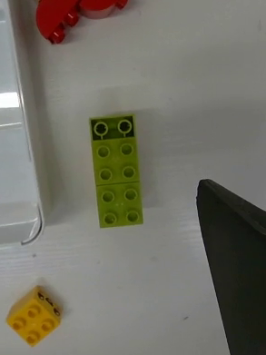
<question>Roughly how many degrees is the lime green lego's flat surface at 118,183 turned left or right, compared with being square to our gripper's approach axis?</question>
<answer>6 degrees right.</answer>
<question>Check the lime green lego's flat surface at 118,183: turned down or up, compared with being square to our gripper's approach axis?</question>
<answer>Up.</answer>
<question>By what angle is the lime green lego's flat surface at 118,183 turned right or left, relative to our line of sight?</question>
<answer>6 degrees right.</answer>
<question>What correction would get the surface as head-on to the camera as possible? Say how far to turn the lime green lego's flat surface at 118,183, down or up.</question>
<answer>Turn it 12 degrees up.</answer>
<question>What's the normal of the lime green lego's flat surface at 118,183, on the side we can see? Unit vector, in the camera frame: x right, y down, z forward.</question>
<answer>[0.14, 0.19, -0.97]</answer>
